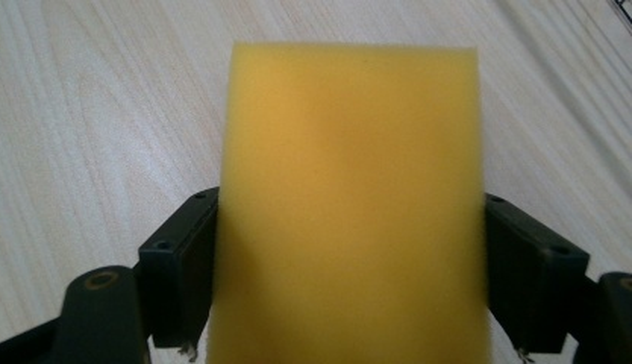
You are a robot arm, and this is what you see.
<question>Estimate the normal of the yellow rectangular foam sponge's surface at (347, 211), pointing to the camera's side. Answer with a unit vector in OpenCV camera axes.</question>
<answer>x=0.02, y=-0.12, z=-0.99</answer>
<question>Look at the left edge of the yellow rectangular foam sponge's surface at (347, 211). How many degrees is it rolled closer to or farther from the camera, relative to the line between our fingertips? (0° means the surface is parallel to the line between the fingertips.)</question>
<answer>0°</answer>
